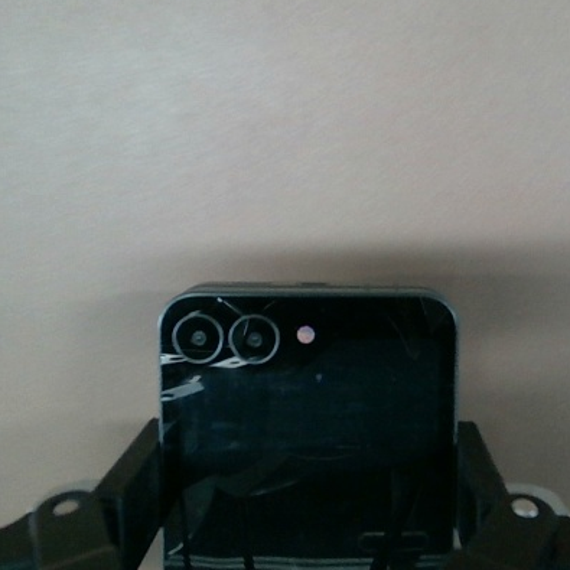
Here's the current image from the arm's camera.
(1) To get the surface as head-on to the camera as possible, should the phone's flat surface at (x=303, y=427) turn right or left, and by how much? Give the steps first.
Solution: Normal (right, down, forward): x=-0.09, y=0.12, z=-0.99
Result: Turn it right by 3 degrees.
